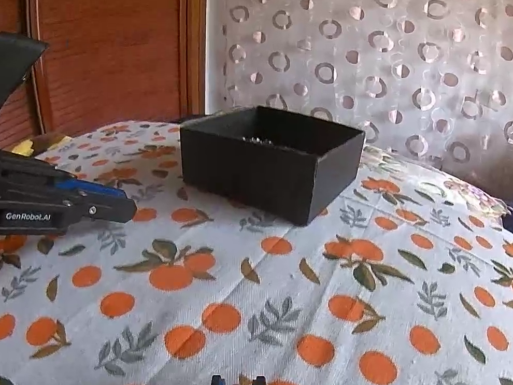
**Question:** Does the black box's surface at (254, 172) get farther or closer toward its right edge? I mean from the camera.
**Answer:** Closer

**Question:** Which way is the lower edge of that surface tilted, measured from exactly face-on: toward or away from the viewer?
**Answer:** Away from the viewer

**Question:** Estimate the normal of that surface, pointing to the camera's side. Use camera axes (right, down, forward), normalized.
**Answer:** x=-0.54, y=0.37, z=-0.75

